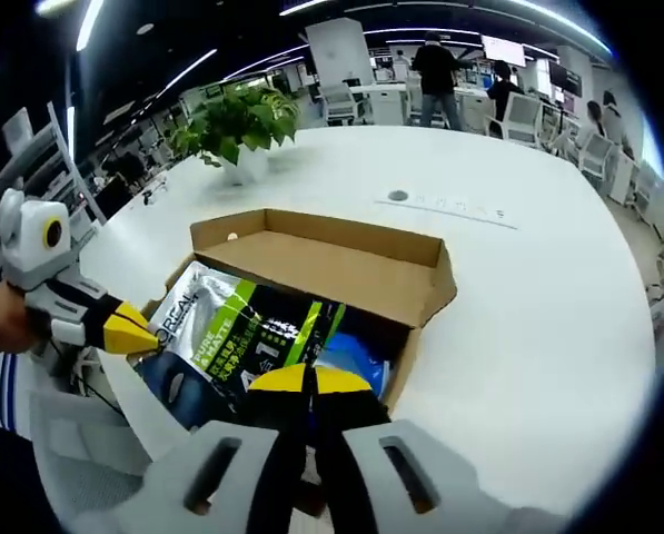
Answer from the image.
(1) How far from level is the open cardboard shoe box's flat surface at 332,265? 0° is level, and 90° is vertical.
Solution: 29°
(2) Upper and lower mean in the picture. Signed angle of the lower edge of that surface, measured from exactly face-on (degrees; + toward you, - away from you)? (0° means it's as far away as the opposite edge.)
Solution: 69
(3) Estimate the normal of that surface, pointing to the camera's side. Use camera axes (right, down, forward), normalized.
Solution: x=0.07, y=-0.93, z=-0.36
